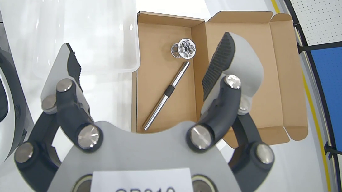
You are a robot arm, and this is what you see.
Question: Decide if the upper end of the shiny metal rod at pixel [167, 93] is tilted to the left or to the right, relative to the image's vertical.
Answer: right

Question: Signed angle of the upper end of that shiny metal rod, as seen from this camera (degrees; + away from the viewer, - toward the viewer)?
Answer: 8

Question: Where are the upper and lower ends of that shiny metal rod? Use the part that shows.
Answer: [188, 61] and [143, 129]

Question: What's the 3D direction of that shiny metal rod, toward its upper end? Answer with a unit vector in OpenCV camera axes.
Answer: x=0.58, y=-0.81, z=0.14

